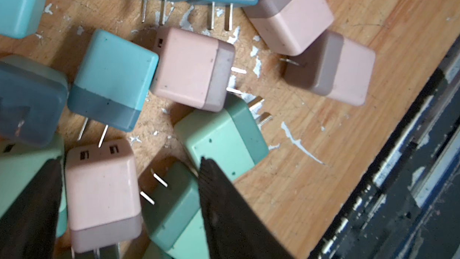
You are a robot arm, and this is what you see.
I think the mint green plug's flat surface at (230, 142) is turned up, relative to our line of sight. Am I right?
No.

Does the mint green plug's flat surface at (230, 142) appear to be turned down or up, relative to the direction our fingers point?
Up.

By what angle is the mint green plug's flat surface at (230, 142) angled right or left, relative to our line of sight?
32 degrees right.

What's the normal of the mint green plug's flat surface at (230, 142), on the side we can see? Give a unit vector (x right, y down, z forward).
x=0.49, y=0.34, z=-0.80

